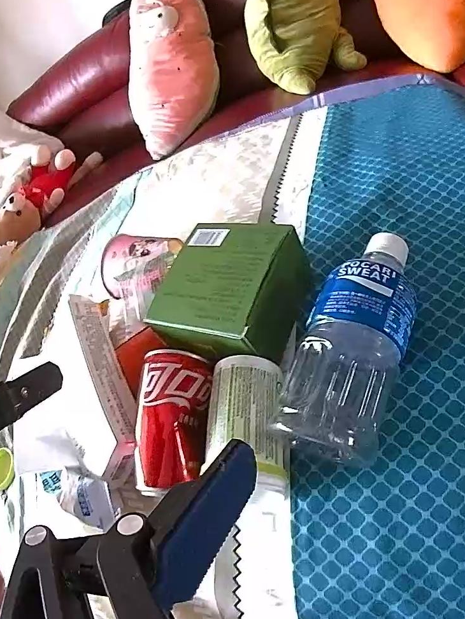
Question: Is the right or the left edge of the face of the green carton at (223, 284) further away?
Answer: Left

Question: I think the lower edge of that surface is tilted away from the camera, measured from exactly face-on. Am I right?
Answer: No

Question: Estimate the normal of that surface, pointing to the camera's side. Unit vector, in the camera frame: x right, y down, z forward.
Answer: [-0.47, -0.53, -0.71]

